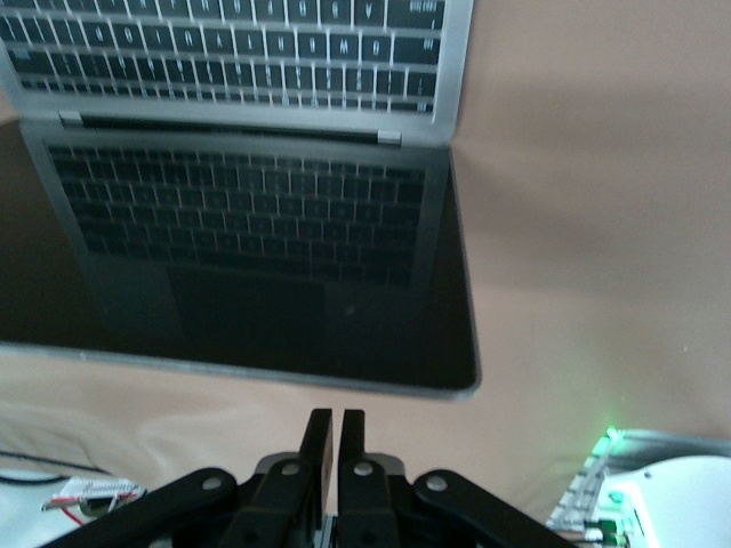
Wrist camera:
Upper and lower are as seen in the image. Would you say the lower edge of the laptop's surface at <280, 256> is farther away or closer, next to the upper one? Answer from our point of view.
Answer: Closer.
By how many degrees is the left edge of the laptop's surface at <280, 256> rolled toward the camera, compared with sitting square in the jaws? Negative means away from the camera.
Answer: 2
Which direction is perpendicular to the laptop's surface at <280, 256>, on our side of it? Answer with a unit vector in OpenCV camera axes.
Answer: (0.03, -0.81, -0.59)
